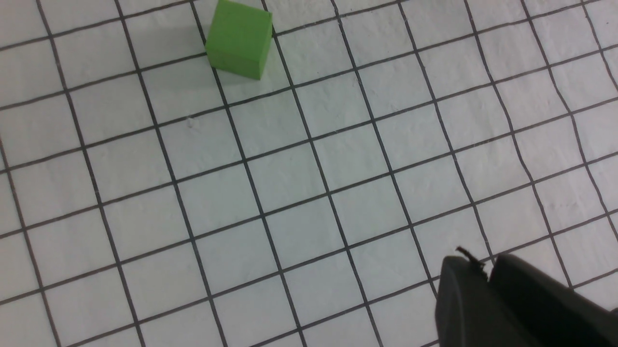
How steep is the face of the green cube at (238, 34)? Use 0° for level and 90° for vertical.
3°
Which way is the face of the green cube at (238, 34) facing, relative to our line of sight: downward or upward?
upward
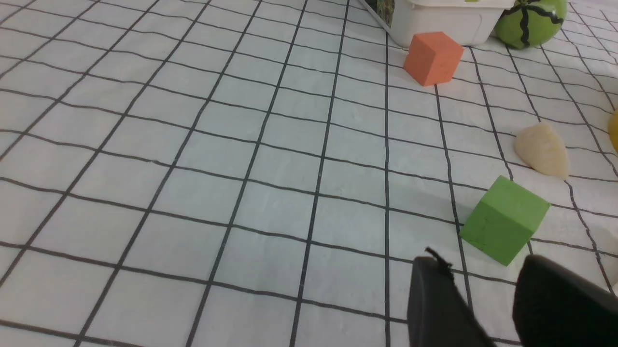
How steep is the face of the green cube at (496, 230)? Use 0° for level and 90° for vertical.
89°
